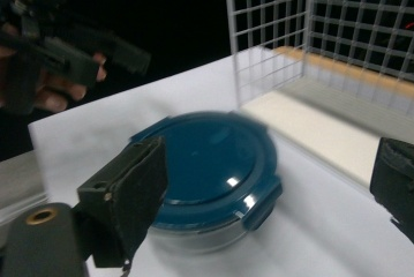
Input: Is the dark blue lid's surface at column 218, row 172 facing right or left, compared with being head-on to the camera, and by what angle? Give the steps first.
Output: Normal (right, down, forward): (-0.14, -0.77, -0.62)
Result: Left by 9°
